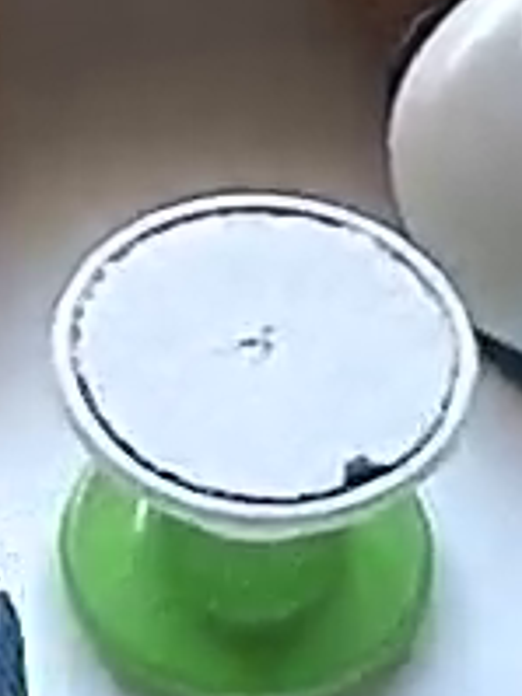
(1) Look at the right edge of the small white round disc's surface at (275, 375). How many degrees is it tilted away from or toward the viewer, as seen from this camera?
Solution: 5 degrees away from the viewer.
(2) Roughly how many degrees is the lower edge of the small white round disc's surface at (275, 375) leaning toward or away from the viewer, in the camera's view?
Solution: 39 degrees toward the viewer.
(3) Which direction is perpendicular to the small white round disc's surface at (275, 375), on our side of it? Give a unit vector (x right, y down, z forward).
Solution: (0.06, -0.64, -0.77)
